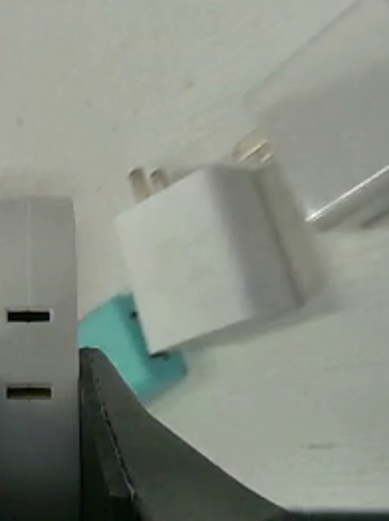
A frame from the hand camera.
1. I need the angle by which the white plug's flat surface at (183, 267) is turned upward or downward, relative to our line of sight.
3 deg downward
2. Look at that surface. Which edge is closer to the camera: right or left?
the right edge
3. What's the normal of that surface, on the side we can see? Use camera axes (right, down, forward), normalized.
[-0.61, 0.04, -0.79]
